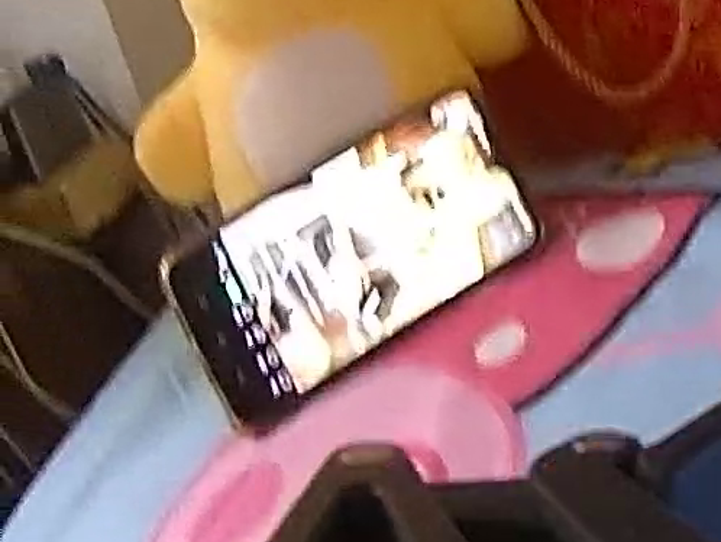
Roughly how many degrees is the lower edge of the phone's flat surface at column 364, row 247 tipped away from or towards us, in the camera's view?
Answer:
7 deg towards
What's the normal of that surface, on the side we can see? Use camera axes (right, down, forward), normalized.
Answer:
x=-0.01, y=-0.10, z=-1.00
